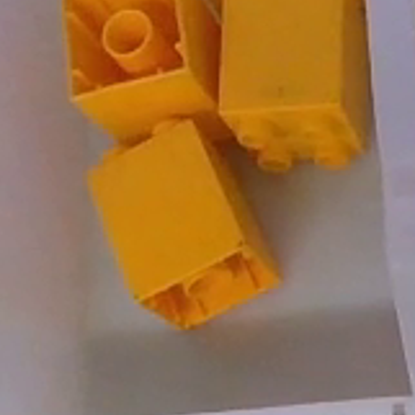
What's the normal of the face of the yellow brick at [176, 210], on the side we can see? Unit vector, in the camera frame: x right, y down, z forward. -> [-0.35, -0.35, -0.87]
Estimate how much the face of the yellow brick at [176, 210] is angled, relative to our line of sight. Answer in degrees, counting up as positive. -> 22
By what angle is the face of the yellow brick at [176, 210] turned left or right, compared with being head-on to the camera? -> 24° left
